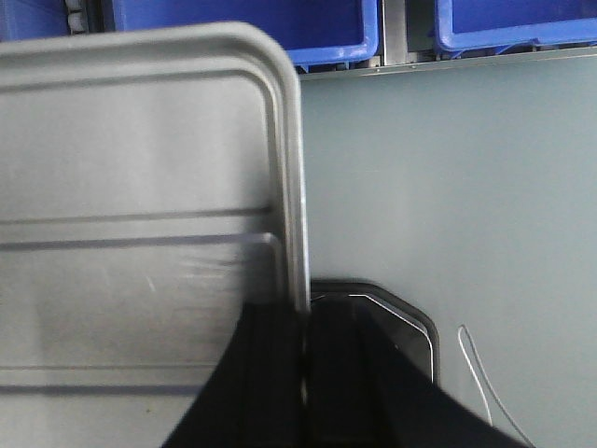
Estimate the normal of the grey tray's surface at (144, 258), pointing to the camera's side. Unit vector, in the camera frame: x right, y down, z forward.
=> [-0.11, 0.18, -0.98]
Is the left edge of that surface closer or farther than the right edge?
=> farther
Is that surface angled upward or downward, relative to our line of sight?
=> downward
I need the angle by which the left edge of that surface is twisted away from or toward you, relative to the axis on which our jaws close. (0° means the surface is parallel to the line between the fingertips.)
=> away from me by 7°
